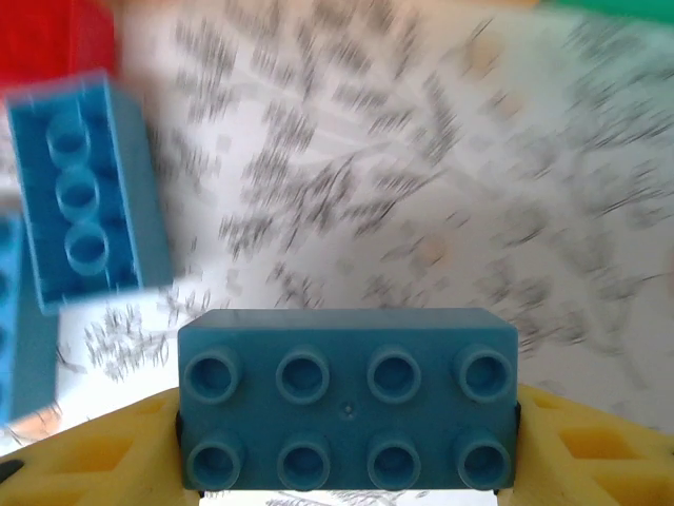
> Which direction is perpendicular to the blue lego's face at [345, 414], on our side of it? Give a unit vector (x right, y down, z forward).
[0.01, 0.00, -1.00]
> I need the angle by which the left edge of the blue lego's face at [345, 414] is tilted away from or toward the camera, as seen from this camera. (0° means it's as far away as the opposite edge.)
Toward the camera by 2 degrees
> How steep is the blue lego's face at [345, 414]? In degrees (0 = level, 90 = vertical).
5 degrees
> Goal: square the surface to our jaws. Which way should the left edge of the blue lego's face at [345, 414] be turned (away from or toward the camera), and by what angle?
Turn it away from the camera by 1 degree
